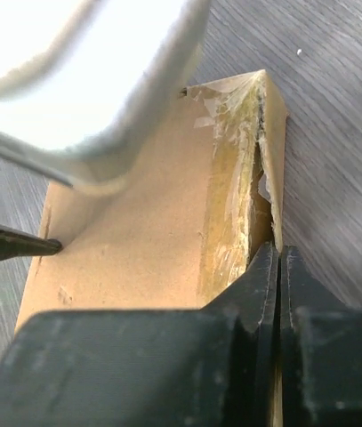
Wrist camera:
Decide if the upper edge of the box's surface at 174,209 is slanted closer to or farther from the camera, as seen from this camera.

Farther.

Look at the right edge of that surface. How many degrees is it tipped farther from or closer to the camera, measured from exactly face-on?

Closer by 39°.

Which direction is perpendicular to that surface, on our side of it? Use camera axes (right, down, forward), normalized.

(-0.60, -0.20, -0.77)

